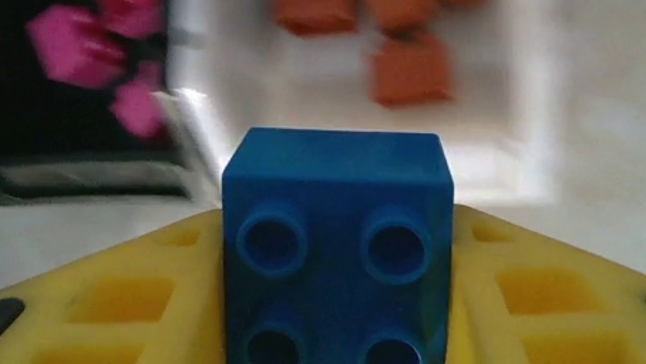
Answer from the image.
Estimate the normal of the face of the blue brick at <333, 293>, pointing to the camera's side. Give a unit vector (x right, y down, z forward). [-0.08, 0.32, -0.94]
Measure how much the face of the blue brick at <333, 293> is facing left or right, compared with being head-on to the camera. left by 4 degrees
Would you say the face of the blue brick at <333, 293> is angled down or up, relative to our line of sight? down
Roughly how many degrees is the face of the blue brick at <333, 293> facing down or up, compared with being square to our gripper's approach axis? up by 22 degrees
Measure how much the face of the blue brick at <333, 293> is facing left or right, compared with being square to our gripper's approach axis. left by 5 degrees
